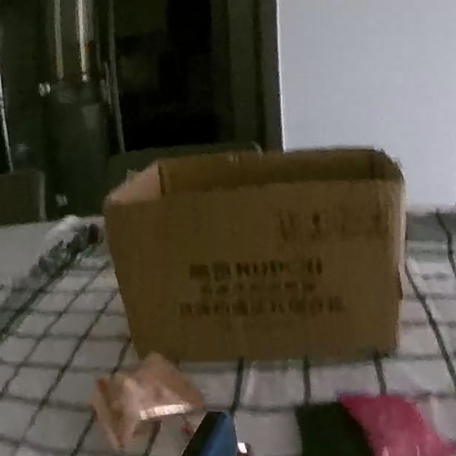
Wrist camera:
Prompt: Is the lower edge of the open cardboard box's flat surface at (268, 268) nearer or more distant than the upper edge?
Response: more distant

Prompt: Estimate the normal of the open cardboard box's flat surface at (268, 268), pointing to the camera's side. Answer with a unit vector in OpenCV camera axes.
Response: (-0.18, 0.36, -0.91)

